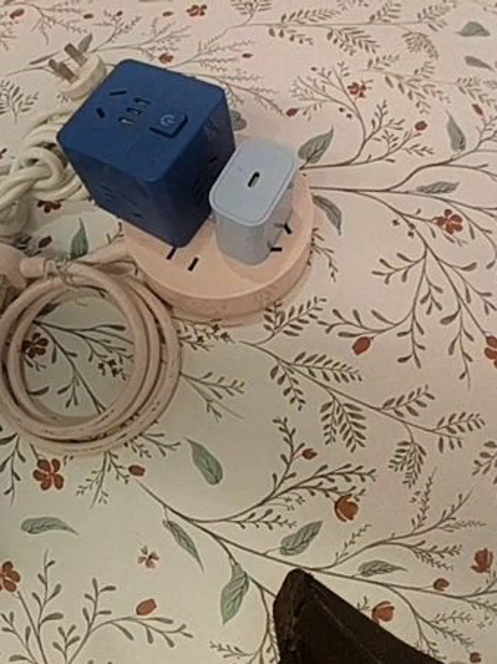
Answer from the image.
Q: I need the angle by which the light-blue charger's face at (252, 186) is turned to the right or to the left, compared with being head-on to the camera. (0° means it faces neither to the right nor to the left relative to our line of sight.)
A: 0 degrees
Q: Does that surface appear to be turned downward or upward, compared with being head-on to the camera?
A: up
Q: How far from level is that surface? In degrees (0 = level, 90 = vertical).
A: 4 degrees
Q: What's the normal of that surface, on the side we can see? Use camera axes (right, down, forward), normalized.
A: (0.01, -0.25, -0.97)
